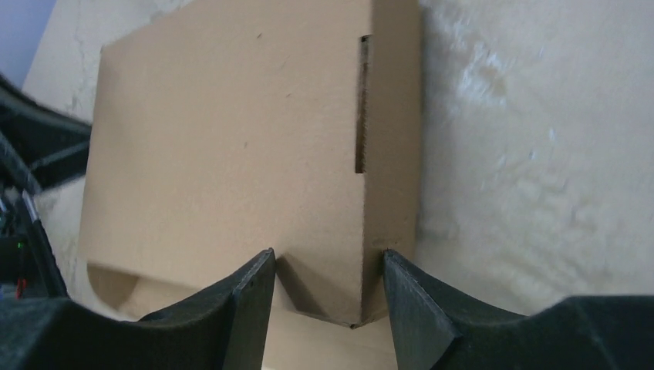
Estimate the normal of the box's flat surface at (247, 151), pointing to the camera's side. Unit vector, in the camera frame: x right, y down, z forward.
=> [-0.54, -0.11, -0.83]
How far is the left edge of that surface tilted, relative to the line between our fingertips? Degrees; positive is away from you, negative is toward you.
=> 32
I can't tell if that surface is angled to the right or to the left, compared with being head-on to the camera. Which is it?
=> Left.
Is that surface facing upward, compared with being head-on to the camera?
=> Yes.
